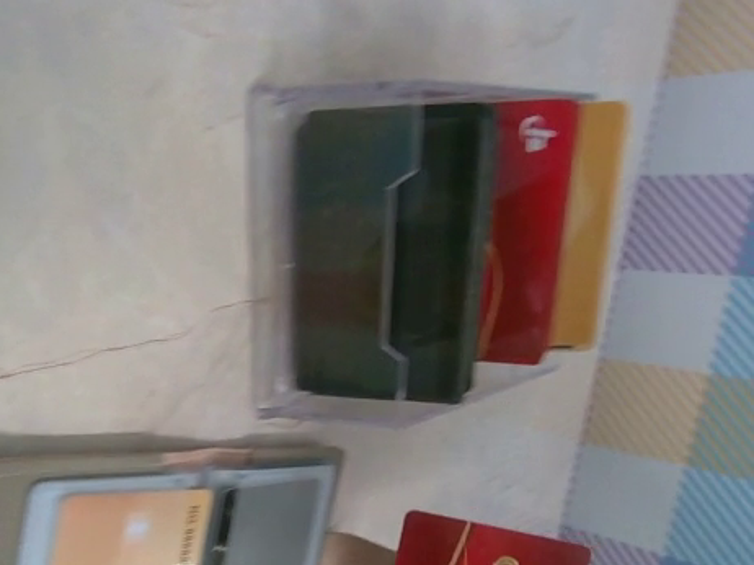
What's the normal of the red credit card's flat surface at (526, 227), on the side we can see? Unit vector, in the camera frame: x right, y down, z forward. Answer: (-0.05, 0.16, -0.99)
